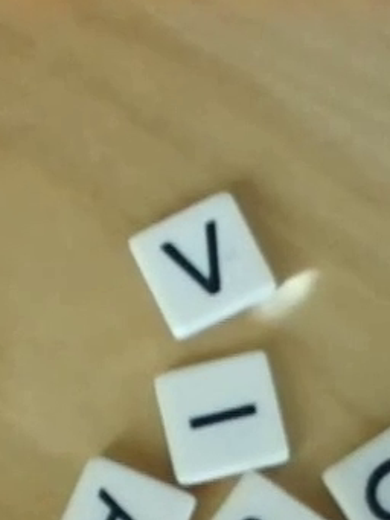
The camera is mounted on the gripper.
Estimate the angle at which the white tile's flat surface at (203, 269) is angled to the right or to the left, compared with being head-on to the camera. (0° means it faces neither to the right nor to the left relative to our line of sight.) left by 3°
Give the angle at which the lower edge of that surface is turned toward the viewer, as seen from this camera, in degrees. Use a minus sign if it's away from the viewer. 17
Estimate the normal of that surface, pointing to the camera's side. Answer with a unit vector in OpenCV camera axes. x=-0.05, y=-0.30, z=-0.95
